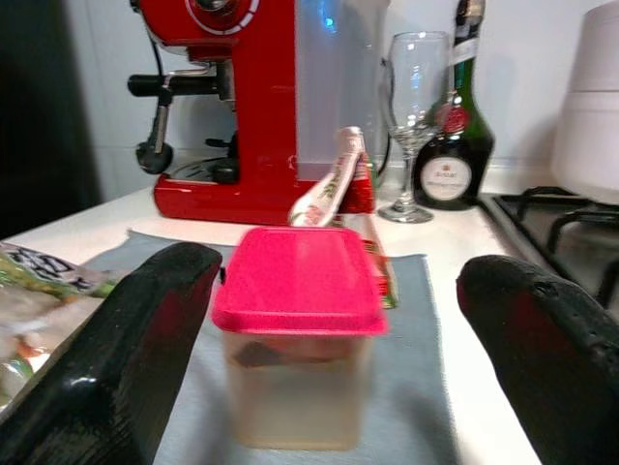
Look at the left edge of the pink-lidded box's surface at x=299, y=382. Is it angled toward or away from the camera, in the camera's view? Away.
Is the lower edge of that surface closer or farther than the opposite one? Farther.
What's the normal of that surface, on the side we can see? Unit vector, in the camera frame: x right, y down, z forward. (-0.10, 0.41, -0.91)
